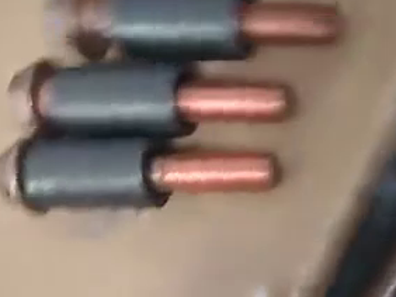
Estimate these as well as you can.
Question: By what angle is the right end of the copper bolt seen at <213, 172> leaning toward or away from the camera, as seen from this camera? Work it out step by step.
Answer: Ends: right <278, 170>; left <147, 173>
Axis, left to right (right, down, forward): x=0.94, y=-0.04, z=-0.35
Result: 19° toward the camera

